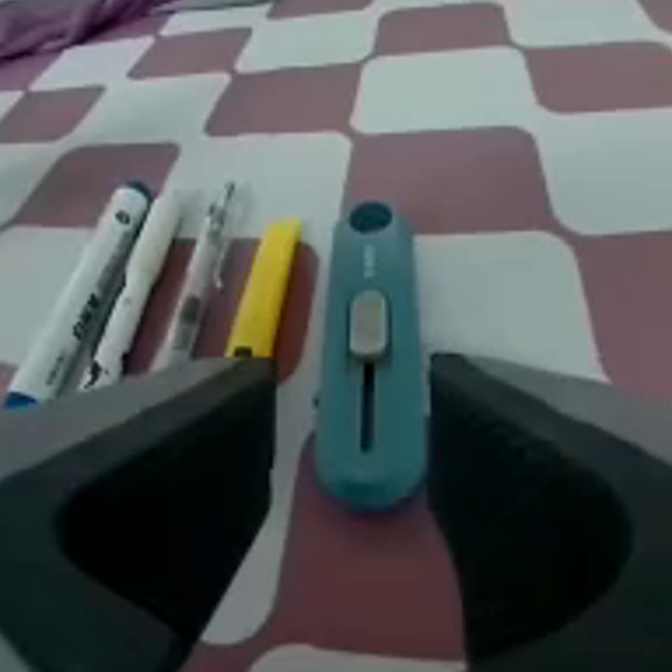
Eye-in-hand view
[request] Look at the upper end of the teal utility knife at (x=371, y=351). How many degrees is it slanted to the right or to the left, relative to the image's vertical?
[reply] To the right by 2 deg.
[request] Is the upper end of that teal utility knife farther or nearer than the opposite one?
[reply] Farther.
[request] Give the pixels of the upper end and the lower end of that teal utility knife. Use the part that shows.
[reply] (x=375, y=205) and (x=367, y=509)
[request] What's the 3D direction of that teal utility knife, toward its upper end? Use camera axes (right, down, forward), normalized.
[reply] (0.07, -0.89, 0.45)
